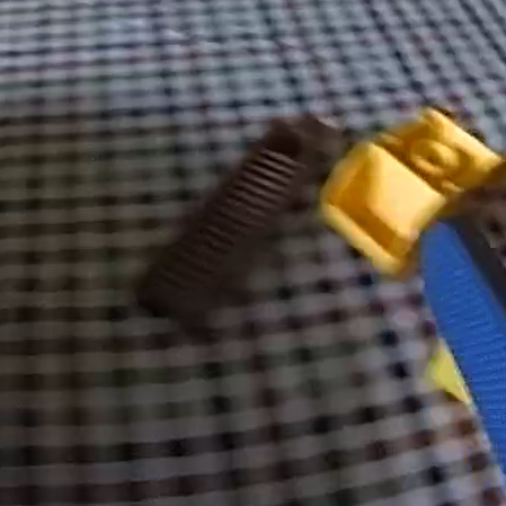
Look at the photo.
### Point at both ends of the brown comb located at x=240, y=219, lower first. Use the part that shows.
x=160, y=320 and x=317, y=115

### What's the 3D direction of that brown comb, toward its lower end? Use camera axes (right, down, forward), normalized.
(-0.47, 0.67, -0.57)

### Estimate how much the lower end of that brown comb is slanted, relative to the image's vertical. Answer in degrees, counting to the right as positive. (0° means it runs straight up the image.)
-37

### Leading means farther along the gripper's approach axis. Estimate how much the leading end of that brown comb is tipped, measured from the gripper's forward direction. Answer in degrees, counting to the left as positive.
-33

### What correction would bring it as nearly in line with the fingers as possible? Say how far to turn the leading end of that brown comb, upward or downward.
Turn it 19 degrees down.

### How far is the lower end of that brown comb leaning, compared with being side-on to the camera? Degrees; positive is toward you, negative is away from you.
38

